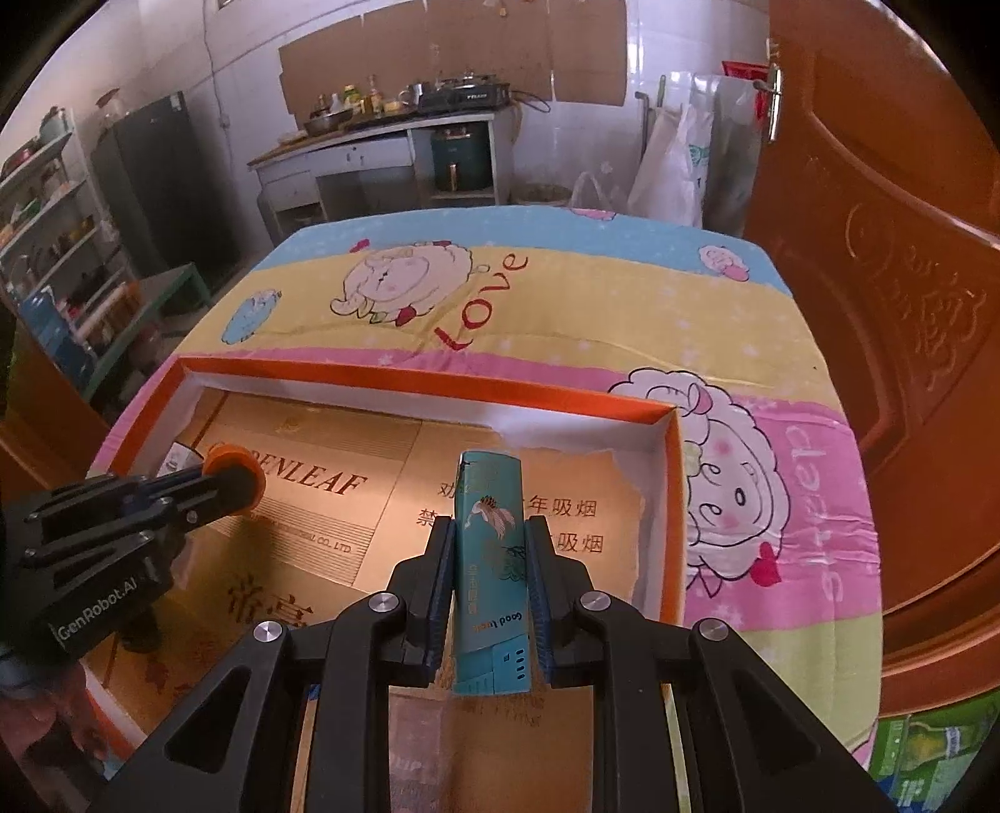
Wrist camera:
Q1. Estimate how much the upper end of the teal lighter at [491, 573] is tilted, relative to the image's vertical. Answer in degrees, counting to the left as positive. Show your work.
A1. Ends: upper [486, 450]; lower [497, 695]
Result: 3

